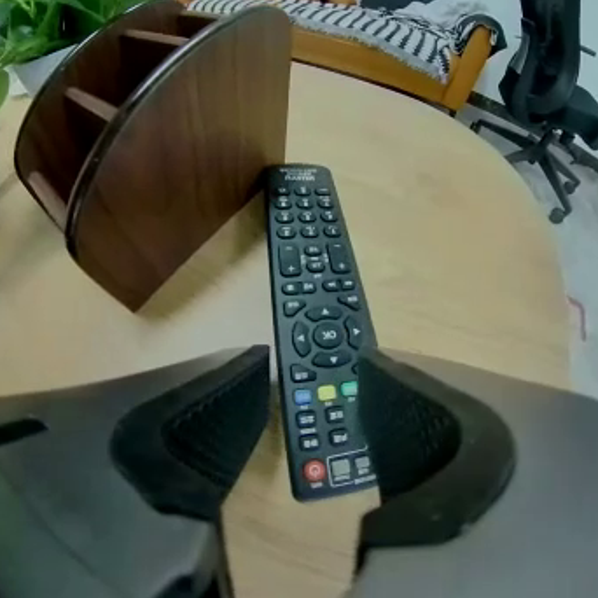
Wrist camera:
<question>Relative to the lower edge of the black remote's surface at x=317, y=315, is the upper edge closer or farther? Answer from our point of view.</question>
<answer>Farther</answer>
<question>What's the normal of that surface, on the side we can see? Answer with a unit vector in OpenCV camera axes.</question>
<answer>x=0.06, y=-0.37, z=-0.93</answer>
